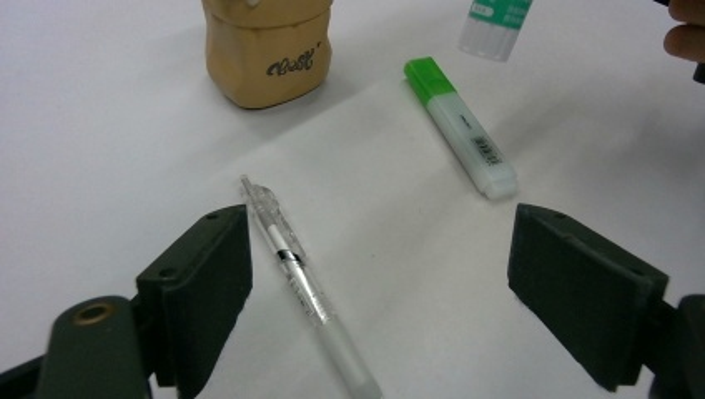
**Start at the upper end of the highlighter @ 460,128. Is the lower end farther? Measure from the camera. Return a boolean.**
false

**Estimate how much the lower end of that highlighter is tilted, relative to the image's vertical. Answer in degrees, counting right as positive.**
35

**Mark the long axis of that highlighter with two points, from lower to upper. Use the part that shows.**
508,198 and 411,59

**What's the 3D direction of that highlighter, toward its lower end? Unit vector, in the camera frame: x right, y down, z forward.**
x=0.37, y=0.81, z=-0.45

